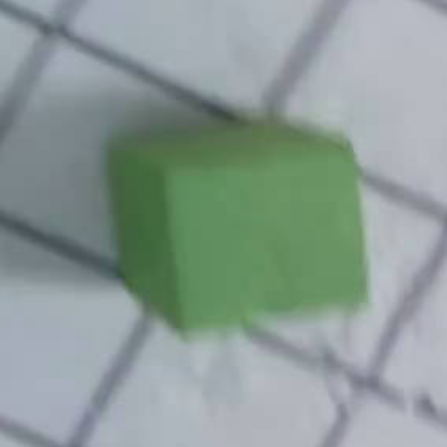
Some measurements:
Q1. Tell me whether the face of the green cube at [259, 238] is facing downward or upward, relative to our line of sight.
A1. Downward

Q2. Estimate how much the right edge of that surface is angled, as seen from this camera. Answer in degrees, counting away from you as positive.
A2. 23

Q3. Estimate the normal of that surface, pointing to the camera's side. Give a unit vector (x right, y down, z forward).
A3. (0.36, 0.21, -0.91)

